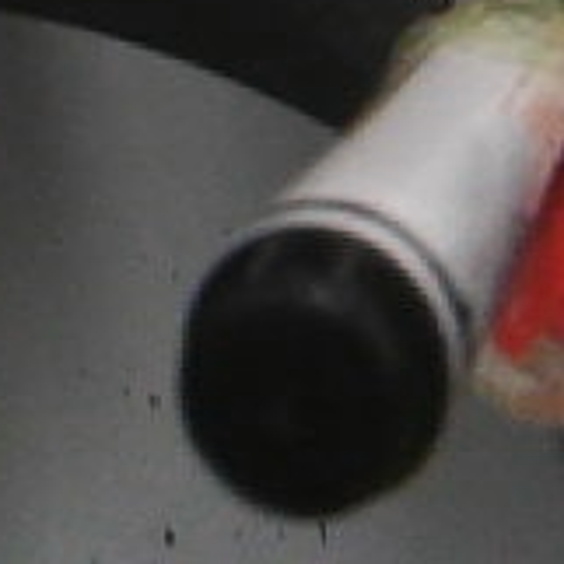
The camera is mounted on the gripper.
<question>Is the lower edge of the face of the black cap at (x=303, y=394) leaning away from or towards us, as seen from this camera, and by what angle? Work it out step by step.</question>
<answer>Normal (right, down, forward): (-0.16, 0.35, -0.92)
Result: 24° away</answer>
